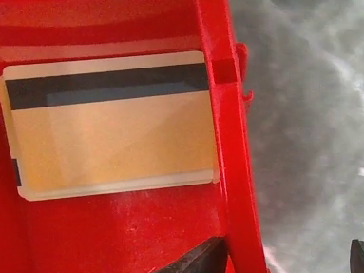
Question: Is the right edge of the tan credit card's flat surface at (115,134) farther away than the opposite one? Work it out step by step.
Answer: Normal (right, down, forward): (-0.09, 0.15, -0.98)
Result: Nope

